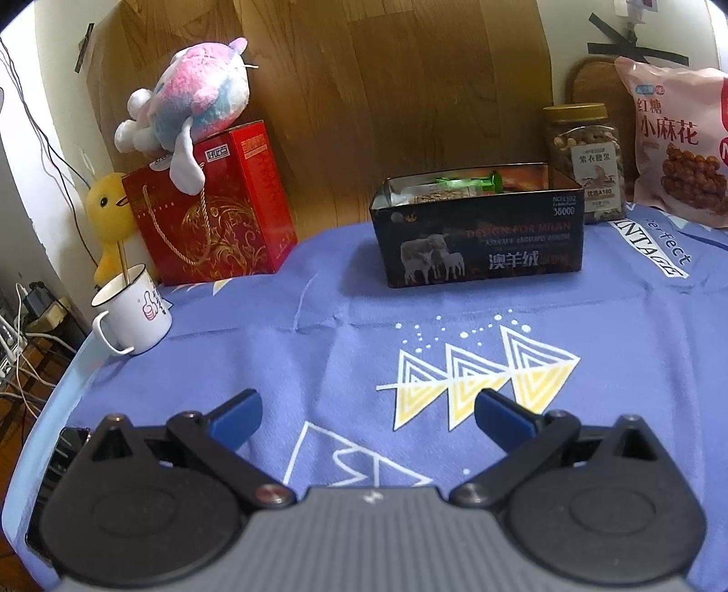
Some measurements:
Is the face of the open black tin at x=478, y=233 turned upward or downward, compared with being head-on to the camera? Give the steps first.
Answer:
Normal (right, down, forward): [-0.17, 0.54, -0.82]
Result: Downward.
